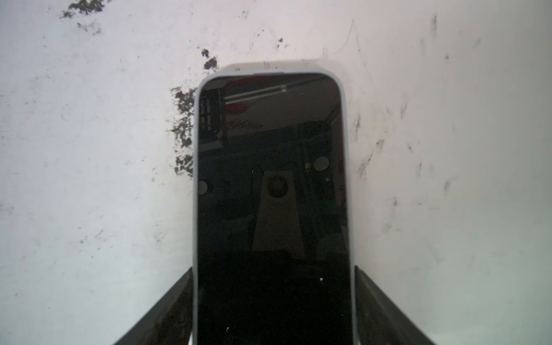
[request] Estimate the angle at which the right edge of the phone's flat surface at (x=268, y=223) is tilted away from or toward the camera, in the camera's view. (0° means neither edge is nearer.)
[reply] Toward by 2 deg.
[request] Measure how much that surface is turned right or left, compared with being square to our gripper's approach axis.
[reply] 0 deg.
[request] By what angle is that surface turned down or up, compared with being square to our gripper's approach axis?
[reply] Up by 30 deg.
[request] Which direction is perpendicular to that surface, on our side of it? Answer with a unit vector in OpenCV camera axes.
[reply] x=0.00, y=-0.06, z=-1.00
